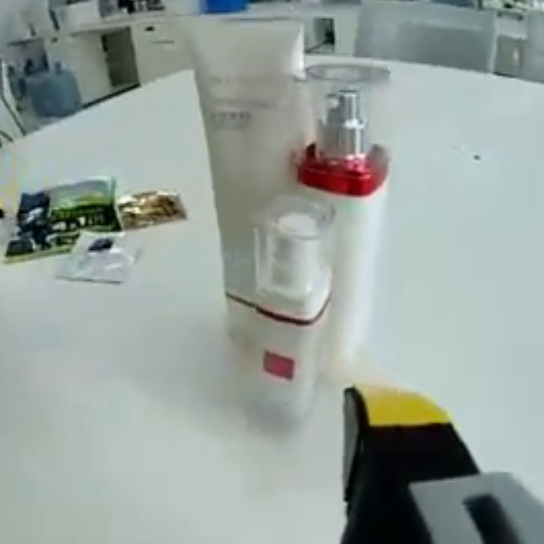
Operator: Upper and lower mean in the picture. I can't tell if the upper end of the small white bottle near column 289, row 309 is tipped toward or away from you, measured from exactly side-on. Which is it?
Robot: toward
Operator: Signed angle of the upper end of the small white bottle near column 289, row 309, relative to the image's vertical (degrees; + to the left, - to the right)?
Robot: -3
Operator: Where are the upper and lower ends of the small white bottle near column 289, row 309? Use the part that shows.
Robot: column 291, row 195 and column 280, row 422
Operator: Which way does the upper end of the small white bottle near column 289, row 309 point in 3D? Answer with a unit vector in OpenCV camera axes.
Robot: (-0.01, -0.86, -0.50)
